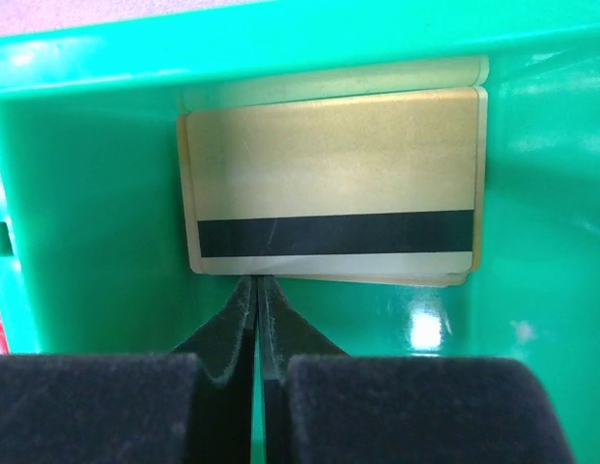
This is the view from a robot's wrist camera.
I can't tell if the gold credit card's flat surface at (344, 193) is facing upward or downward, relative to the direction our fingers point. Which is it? up
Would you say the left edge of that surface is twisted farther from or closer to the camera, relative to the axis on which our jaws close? farther
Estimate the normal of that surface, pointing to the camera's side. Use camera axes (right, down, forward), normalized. (-0.14, 0.21, -0.97)
